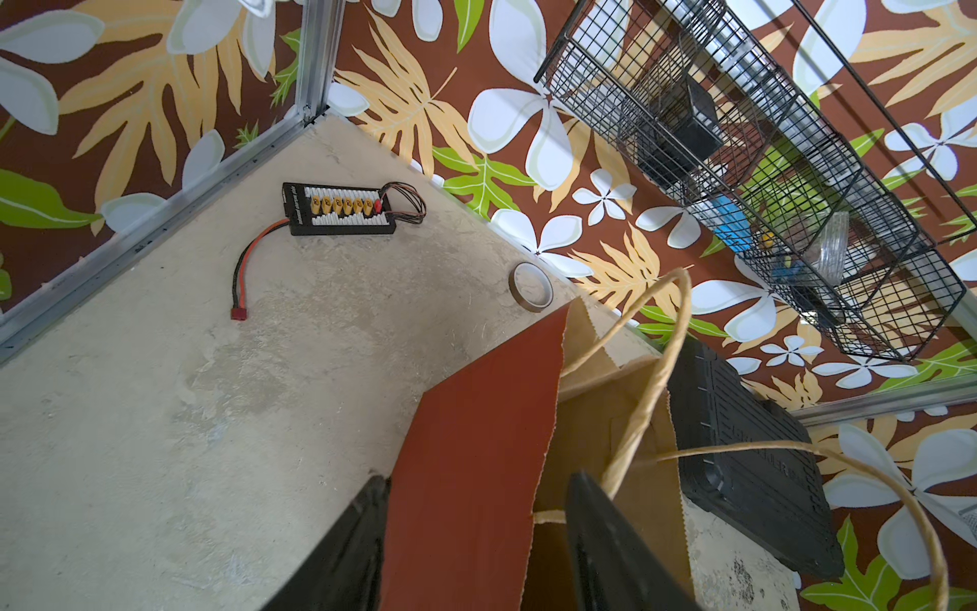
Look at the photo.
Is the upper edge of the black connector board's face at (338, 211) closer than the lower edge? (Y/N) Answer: N
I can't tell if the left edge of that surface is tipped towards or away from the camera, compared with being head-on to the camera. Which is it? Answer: towards
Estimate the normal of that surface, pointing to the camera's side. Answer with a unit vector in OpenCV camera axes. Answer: x=0.51, y=-0.37, z=-0.78
